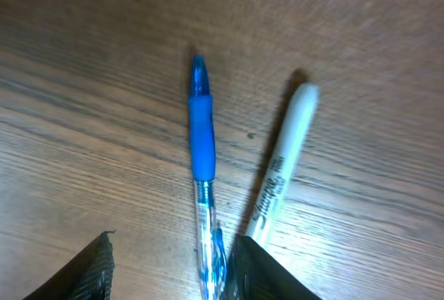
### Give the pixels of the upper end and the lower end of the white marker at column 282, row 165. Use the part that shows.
column 311, row 83 and column 253, row 243

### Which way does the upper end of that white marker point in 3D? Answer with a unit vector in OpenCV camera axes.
(0.27, -0.94, -0.21)

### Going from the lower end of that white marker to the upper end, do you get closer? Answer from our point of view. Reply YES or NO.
YES

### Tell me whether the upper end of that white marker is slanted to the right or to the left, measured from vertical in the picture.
To the right.

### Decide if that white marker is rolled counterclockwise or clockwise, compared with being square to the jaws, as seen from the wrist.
Clockwise.

